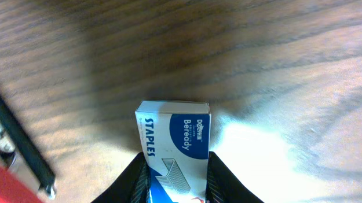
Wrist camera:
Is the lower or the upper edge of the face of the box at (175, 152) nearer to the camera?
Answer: The upper edge
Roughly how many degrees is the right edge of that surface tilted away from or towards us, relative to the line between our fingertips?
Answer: 3 deg towards us
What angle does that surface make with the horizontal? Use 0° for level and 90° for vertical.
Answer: 1 deg
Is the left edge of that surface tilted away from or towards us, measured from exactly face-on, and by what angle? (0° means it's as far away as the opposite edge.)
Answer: 3 deg away from us
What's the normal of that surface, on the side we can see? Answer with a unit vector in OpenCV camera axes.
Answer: [-0.02, 0.37, -0.93]
